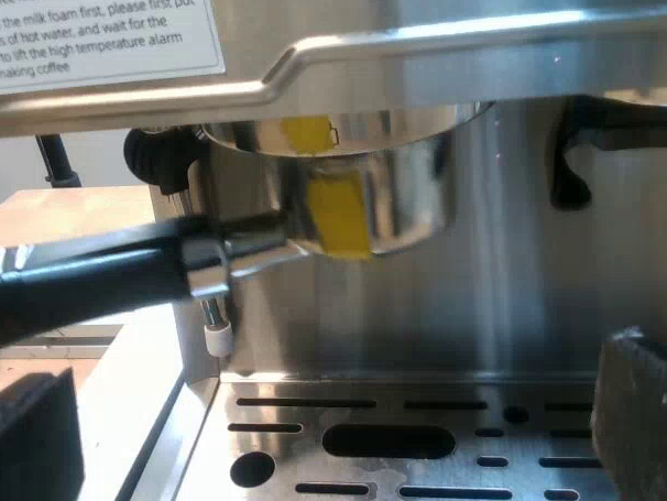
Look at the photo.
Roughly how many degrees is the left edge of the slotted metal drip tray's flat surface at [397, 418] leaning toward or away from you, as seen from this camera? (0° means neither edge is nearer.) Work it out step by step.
Normal (right, down, forward): [-0.11, -0.86, -0.51]
Result: away by 4 degrees
